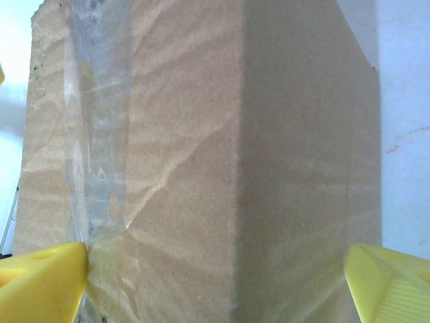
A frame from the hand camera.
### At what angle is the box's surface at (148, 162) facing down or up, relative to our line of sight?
6 degrees up.

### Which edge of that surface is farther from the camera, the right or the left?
Left.

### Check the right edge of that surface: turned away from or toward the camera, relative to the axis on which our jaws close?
Toward.

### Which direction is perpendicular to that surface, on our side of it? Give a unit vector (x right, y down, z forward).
(-0.58, -0.08, -0.81)

